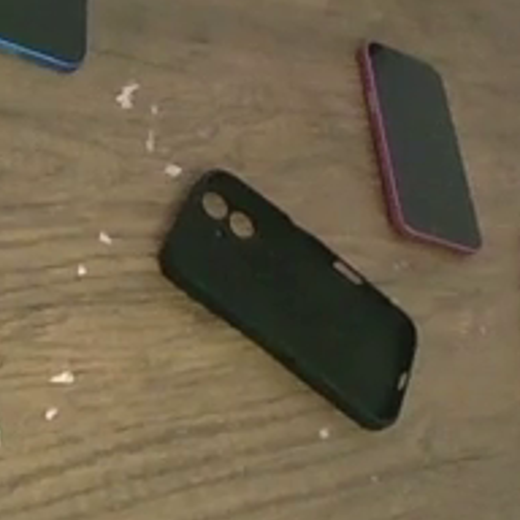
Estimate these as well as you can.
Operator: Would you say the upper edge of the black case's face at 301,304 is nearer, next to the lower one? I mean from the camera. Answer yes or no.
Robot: no
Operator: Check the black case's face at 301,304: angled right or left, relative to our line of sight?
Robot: right
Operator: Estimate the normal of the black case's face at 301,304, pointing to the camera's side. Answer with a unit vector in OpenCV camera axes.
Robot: x=0.58, y=-0.42, z=-0.70
